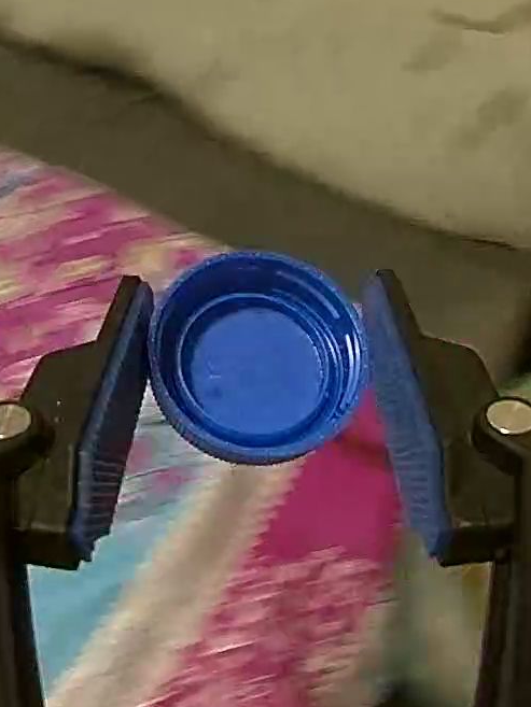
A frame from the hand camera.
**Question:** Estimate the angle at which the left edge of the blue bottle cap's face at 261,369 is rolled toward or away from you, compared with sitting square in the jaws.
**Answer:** Away by 1°.

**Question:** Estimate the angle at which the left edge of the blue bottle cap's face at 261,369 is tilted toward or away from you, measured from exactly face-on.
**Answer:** 0°.

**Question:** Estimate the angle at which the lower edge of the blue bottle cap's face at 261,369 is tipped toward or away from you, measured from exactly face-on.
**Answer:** Toward by 11°.

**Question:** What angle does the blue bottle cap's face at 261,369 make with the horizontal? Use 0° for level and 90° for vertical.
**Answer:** 19°.

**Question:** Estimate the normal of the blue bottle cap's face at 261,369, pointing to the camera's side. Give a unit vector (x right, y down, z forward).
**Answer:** x=0.00, y=-0.22, z=-0.98

